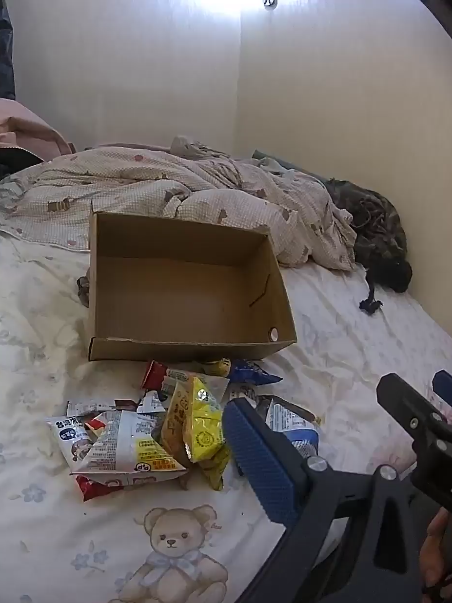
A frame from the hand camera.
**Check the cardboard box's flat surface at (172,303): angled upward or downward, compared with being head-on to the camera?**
upward

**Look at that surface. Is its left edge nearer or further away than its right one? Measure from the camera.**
nearer

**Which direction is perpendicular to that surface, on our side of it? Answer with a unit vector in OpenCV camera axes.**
x=0.44, y=-0.45, z=-0.78

